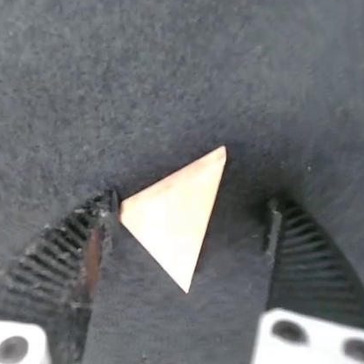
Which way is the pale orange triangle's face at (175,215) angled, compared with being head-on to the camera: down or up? down
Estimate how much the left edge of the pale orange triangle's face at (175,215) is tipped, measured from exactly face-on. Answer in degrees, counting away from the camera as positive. -5
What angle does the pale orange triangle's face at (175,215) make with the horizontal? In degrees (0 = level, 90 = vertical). 2°
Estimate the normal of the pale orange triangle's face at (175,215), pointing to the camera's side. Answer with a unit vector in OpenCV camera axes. x=0.10, y=0.47, z=-0.88
